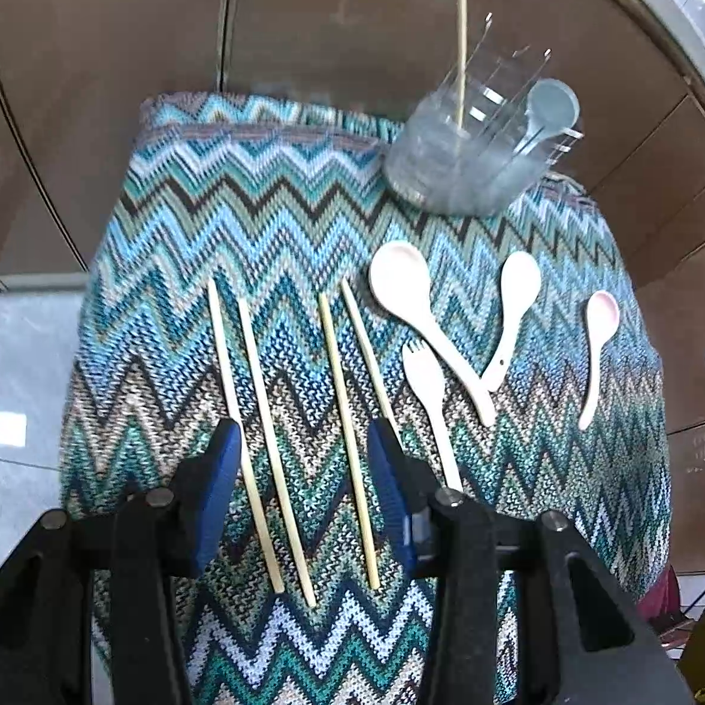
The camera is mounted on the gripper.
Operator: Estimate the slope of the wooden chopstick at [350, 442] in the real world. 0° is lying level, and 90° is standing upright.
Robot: 1 degree
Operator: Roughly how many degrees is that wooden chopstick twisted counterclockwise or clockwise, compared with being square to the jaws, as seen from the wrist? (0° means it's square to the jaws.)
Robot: 12 degrees counterclockwise
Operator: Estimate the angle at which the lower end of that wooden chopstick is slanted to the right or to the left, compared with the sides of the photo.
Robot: 10 degrees to the right
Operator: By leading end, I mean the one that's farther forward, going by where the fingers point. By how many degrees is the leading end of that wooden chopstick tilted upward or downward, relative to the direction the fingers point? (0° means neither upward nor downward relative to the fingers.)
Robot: 56 degrees upward
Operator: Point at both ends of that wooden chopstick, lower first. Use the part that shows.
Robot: [376, 590] and [321, 293]
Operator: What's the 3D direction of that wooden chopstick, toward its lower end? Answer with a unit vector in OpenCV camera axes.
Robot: (0.20, 0.95, -0.22)
